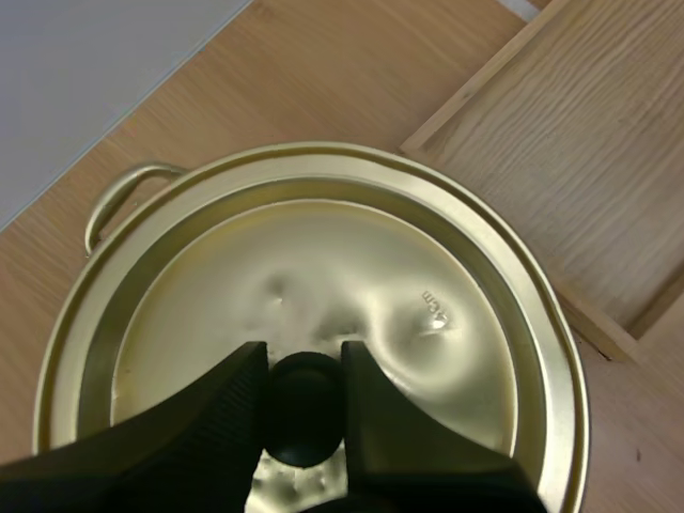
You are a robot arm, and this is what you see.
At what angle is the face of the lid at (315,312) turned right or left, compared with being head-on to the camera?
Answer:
Left by 5°.
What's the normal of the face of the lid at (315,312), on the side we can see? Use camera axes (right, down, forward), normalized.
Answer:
[-0.03, -0.08, -1.00]
